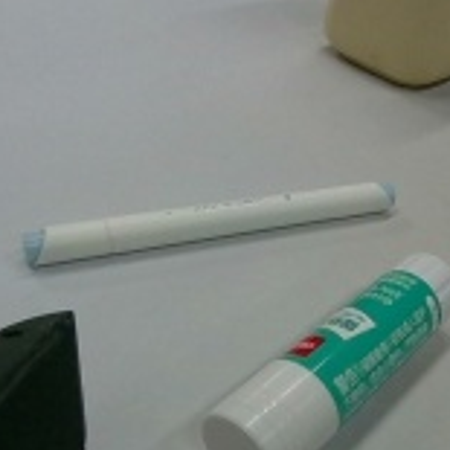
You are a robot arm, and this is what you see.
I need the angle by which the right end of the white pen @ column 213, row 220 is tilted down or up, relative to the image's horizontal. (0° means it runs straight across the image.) 9 degrees up
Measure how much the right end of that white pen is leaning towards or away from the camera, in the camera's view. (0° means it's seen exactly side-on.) 19 degrees away
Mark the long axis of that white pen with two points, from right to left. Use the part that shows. column 394, row 193 and column 24, row 249
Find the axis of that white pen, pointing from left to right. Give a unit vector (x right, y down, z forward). [0.94, -0.15, 0.32]
